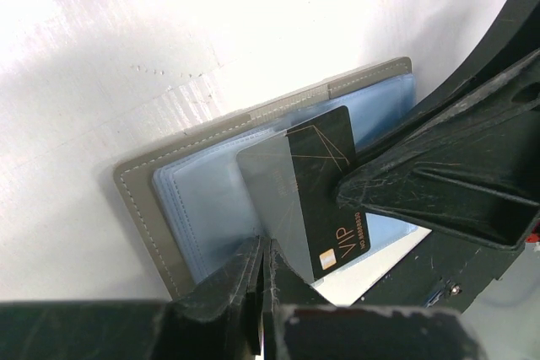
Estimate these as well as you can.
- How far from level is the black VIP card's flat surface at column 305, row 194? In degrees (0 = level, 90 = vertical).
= 7 deg.
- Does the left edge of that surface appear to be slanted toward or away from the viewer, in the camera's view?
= Toward.
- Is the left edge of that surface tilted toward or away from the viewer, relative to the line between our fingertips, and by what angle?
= Toward by 25 deg.
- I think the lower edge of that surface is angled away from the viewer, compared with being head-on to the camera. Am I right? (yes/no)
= Yes.
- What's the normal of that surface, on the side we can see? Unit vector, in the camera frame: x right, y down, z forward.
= x=0.40, y=0.30, z=-0.87
